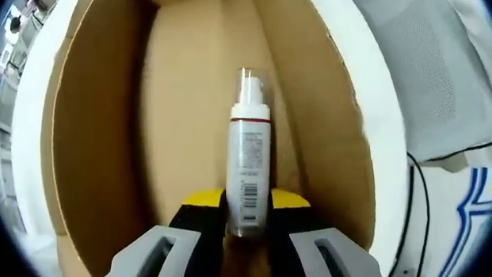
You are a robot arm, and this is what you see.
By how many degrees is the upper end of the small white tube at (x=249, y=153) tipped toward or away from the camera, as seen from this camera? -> 10 deg away from the camera
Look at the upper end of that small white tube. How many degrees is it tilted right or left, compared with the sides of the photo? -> 2 deg right
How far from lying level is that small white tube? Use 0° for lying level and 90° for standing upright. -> 7 deg
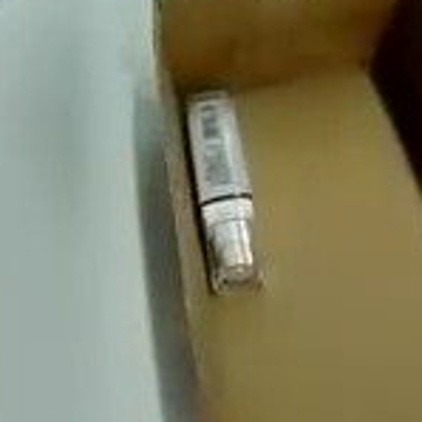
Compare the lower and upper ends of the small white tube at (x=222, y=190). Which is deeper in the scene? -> the upper end
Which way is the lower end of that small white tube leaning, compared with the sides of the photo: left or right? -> right
